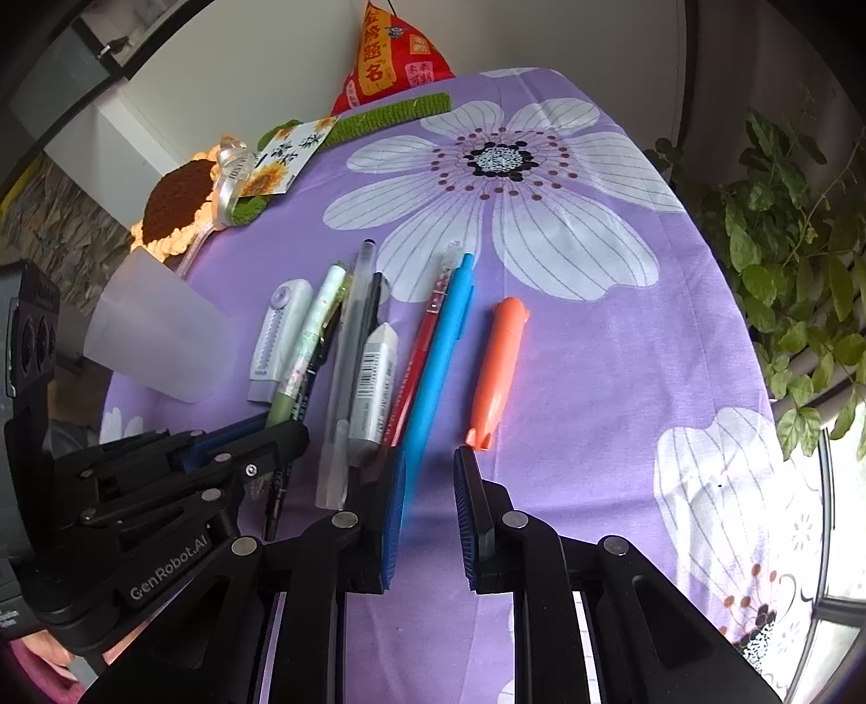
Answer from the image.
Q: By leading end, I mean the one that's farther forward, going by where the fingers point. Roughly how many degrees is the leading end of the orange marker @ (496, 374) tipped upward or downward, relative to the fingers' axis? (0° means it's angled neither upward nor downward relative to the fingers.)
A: 59° up
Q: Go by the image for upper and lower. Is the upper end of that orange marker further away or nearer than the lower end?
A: Further away
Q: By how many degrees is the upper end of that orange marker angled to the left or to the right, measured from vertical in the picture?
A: 14° right
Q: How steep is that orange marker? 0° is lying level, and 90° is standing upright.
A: 1°
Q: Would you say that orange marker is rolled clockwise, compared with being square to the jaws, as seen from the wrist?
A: Yes
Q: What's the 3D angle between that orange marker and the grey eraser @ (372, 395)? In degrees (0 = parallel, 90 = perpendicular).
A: 10°
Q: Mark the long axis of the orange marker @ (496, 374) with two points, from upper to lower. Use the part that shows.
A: (514, 296) and (475, 450)
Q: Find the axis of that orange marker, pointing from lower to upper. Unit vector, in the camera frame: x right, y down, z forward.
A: (0.29, -0.90, 0.32)
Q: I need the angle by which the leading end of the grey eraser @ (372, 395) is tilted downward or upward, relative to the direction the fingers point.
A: 55° up
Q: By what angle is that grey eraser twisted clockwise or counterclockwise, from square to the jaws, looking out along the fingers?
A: 9° CW
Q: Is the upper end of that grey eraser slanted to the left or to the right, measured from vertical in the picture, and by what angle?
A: 10° right
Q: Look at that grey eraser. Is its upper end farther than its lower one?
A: Yes
